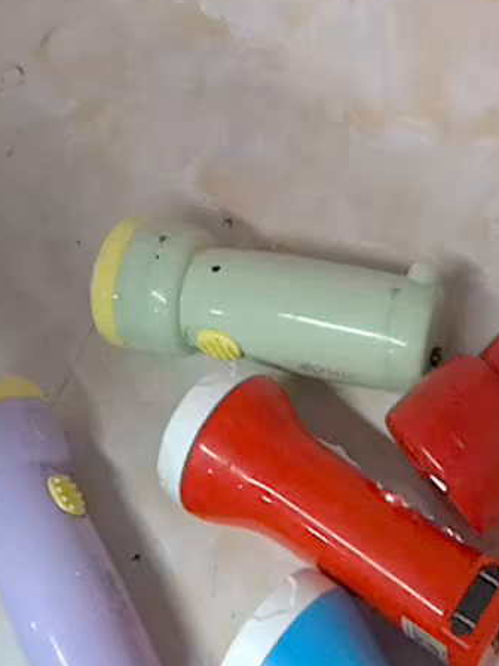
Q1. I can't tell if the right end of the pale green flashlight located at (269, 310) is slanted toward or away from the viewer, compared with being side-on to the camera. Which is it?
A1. toward

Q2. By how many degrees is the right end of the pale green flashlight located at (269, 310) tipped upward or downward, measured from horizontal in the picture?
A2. 11 degrees down

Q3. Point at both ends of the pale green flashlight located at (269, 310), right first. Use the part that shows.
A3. (442, 342) and (93, 278)

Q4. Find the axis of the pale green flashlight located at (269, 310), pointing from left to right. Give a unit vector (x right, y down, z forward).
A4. x=0.92, y=0.17, z=-0.36

